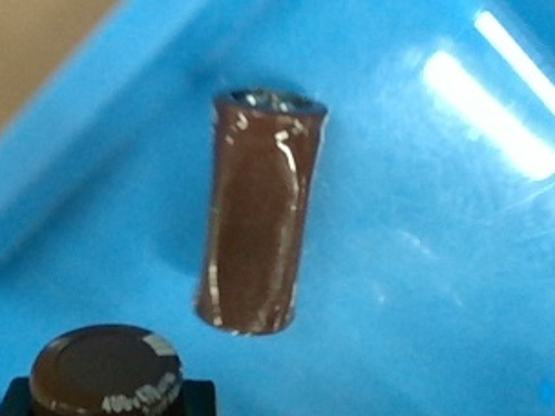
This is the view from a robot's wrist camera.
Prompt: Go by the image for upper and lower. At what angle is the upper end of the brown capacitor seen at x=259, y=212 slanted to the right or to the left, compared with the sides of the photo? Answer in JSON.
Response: {"direction": "right", "degrees": 9}

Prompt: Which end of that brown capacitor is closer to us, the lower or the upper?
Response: The upper end

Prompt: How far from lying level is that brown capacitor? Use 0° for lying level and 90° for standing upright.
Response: 1°

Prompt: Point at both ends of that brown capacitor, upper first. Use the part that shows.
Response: x=278, y=92 and x=239, y=333

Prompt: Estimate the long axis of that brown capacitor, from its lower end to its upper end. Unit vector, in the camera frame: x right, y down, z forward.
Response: x=0.16, y=-0.93, z=-0.33

